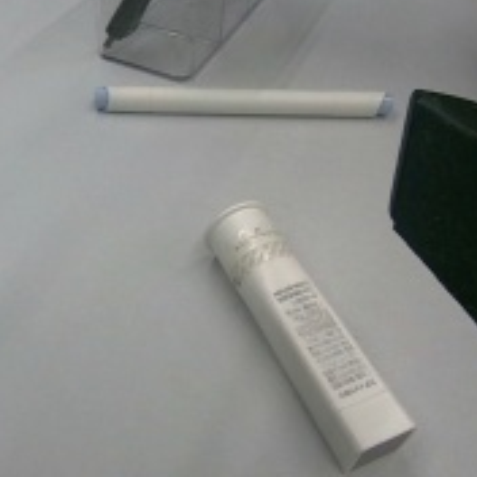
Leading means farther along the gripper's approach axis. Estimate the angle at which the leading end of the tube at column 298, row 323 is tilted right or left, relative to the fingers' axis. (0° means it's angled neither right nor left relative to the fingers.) 24° left
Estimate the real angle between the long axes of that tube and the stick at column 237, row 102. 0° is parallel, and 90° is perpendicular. 63°
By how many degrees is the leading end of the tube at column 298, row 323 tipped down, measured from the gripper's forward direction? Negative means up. -26
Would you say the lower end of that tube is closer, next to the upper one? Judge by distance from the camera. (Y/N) Y
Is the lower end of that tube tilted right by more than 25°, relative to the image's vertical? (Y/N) Y
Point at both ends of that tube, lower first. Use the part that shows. column 384, row 451 and column 225, row 214
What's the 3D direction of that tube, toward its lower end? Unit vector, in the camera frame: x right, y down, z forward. [0.48, 0.73, -0.50]
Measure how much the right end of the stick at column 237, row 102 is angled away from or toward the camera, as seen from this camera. 5° away from the camera
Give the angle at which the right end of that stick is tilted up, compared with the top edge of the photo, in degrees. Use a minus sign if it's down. -2
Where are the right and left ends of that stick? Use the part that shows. column 389, row 107 and column 96, row 99
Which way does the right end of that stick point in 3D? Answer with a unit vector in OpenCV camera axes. [1.00, 0.04, 0.08]
